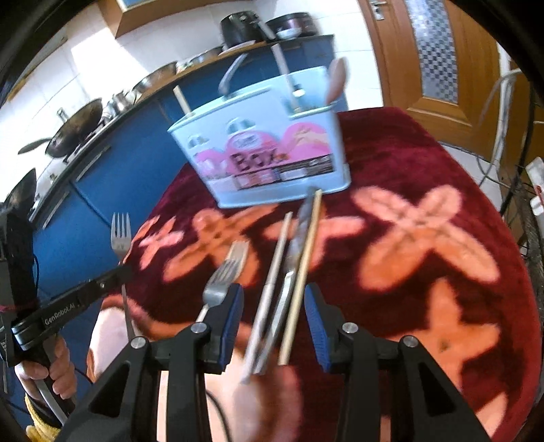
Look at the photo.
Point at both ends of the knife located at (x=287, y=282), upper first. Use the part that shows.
(x=311, y=186) and (x=260, y=375)

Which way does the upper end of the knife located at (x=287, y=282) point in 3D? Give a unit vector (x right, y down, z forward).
[0.27, -0.73, 0.63]

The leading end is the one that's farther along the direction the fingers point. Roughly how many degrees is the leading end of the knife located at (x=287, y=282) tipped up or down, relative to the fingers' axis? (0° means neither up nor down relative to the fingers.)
38° up

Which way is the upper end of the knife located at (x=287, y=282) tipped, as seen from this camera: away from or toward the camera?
away

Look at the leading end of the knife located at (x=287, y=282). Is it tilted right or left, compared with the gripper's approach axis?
right

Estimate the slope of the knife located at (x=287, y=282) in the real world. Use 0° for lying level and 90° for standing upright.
1°

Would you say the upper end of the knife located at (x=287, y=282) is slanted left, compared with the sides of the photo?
no

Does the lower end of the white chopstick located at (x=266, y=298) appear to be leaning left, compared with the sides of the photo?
yes

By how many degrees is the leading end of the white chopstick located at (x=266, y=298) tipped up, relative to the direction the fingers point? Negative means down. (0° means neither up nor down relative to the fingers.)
38

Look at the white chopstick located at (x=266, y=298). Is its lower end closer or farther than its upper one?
closer

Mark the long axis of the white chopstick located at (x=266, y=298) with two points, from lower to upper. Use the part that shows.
(x=242, y=383) and (x=289, y=211)

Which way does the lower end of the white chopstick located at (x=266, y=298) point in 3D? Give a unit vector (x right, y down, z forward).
[-0.24, 0.73, -0.64]

